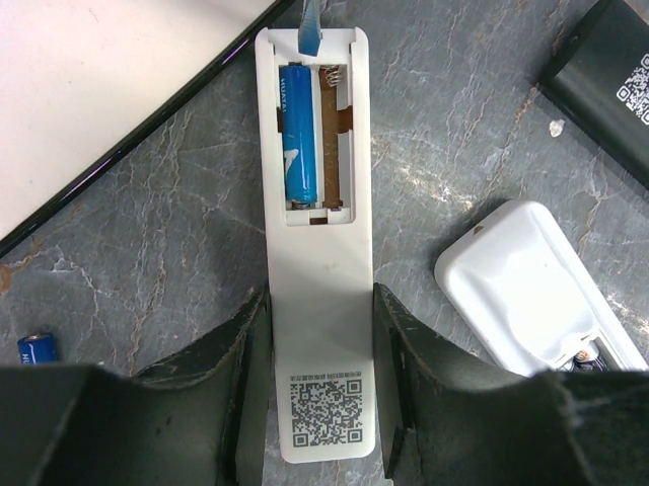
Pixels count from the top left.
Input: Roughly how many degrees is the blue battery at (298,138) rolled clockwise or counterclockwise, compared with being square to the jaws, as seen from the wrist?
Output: CCW by 5 deg
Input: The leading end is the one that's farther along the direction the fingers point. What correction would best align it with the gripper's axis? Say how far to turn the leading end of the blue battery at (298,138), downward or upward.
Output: turn it down by 48 deg
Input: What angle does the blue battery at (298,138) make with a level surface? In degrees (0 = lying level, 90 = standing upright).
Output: 2 deg
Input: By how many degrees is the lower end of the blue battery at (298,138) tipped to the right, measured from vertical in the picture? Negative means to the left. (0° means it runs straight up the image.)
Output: 4
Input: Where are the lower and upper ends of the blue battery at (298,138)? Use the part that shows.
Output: (303,207) and (293,65)
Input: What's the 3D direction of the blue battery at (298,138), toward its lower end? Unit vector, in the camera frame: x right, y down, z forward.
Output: x=0.07, y=0.99, z=0.13
